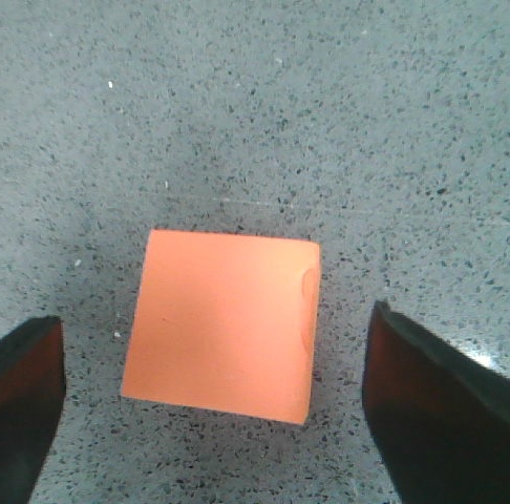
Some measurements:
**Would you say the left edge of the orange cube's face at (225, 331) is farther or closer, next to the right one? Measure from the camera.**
farther

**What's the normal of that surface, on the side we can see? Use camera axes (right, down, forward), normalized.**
[-0.10, -0.24, -0.97]

